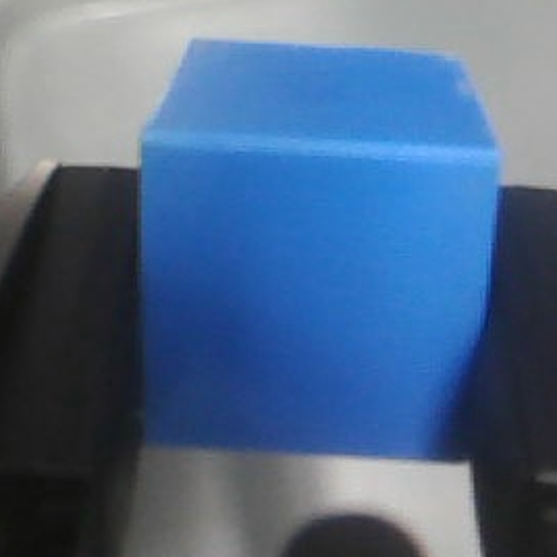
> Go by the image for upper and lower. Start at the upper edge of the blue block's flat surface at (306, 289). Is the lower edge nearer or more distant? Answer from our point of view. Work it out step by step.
Normal (right, down, forward): (-0.07, 0.56, -0.82)
Result: More distant.
